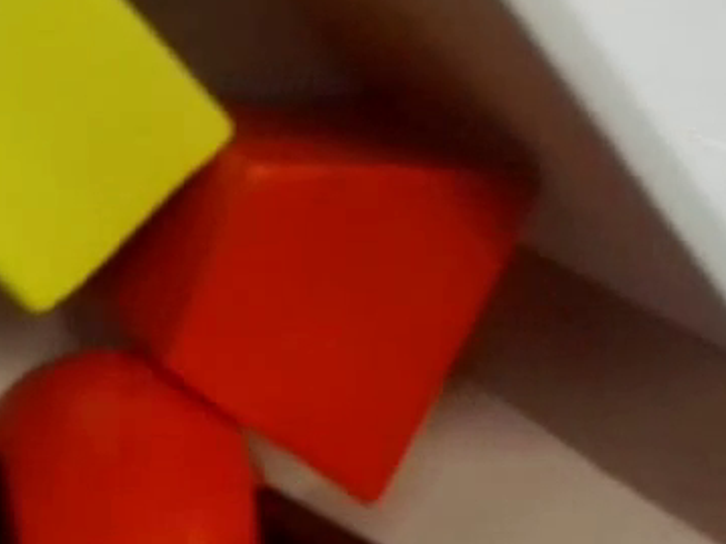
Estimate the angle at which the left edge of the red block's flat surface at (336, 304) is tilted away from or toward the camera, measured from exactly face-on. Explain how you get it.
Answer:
Normal (right, down, forward): [0.32, 0.25, -0.91]
Result: 18° toward
